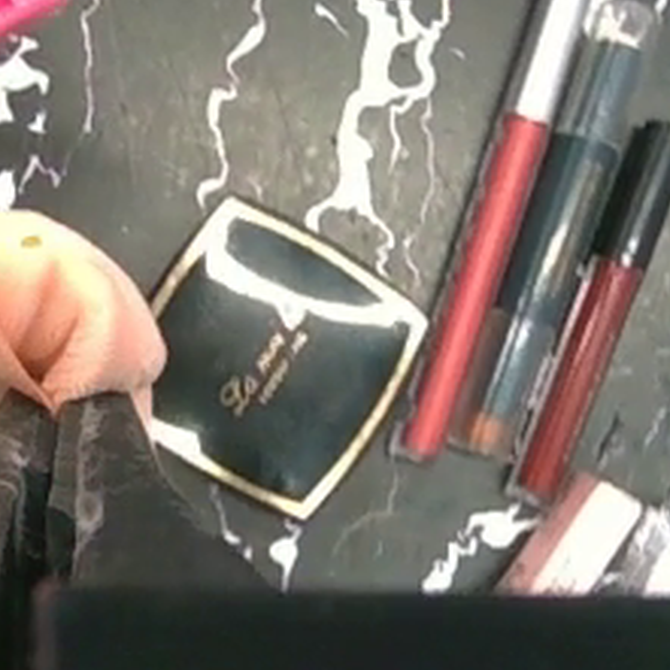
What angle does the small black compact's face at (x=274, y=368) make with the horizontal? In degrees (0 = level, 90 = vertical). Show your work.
Normal (right, down, forward): [0.11, 0.02, -0.99]
Up: [0.10, 0.03, -0.99]
Result: 1 degree
